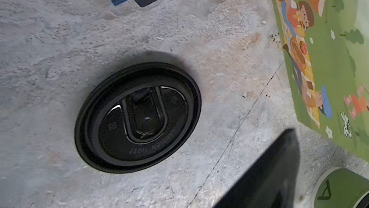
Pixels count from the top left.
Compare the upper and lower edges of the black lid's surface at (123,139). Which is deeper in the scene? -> Lower.
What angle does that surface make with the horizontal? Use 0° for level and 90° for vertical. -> 5 degrees.
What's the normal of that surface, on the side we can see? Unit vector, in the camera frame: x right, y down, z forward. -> x=0.20, y=0.27, z=-0.94
